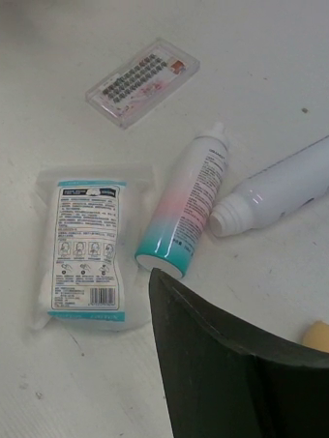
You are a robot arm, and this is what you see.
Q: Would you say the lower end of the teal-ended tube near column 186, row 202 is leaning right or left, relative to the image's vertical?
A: left
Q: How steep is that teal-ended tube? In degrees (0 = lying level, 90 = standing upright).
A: 0 deg
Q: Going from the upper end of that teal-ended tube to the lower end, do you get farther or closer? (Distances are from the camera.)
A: closer
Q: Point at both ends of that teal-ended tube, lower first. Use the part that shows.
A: column 157, row 274 and column 217, row 126
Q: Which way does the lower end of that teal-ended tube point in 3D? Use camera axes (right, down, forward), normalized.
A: [-0.34, 0.83, -0.43]
